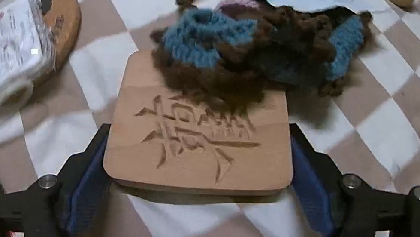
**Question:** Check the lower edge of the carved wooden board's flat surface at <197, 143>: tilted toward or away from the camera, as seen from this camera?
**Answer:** Toward.

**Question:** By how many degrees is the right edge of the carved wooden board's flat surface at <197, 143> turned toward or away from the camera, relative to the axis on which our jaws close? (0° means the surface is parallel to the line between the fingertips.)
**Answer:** 1 degree away.

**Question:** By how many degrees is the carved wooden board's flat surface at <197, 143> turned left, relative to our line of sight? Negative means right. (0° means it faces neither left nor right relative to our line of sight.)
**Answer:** -2

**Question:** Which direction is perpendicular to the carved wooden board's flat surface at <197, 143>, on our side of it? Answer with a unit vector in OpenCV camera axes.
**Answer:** x=0.07, y=-0.39, z=-0.92

